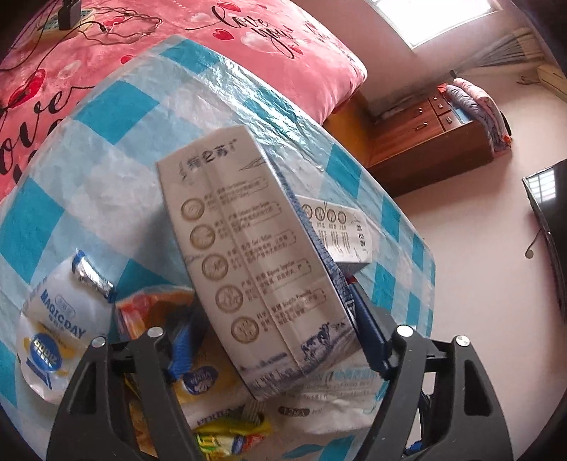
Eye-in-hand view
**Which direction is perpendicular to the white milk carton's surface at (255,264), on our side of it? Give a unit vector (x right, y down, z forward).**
x=0.14, y=-0.28, z=-0.95

